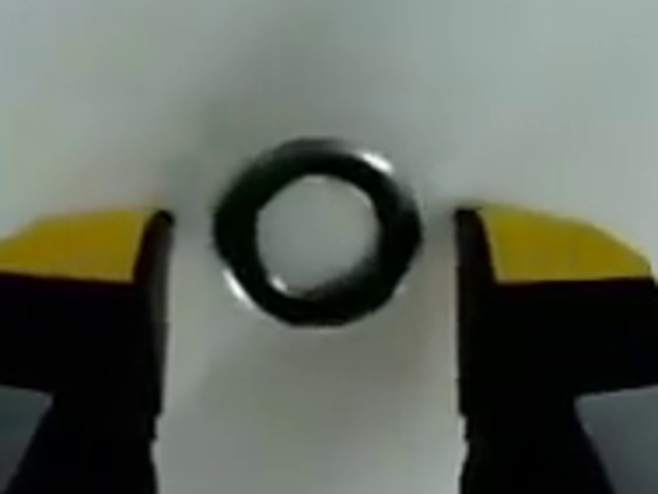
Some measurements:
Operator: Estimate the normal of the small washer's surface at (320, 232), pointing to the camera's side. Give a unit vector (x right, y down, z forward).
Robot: (0.03, 0.23, -0.97)
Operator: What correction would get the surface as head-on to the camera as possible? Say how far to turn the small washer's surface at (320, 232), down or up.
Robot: Turn it 12 degrees up.
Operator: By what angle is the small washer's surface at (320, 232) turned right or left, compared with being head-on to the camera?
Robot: 1 degree right.
